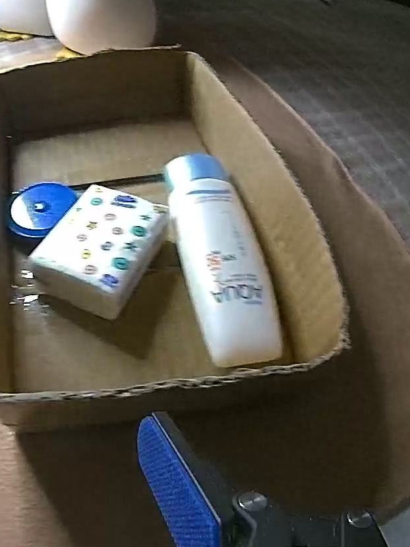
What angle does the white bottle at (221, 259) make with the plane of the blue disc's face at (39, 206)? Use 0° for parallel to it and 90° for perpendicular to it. 1°
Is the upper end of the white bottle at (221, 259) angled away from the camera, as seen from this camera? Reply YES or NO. YES
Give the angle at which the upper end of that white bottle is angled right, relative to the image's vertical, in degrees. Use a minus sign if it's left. -16
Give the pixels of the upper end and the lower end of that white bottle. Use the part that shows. (185, 154) and (246, 366)
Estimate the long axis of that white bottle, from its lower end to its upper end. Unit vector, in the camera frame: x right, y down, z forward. [-0.20, -0.81, 0.55]
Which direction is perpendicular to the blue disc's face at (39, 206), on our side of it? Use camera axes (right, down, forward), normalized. [0.15, -0.55, -0.82]
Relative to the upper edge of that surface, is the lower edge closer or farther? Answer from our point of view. Closer
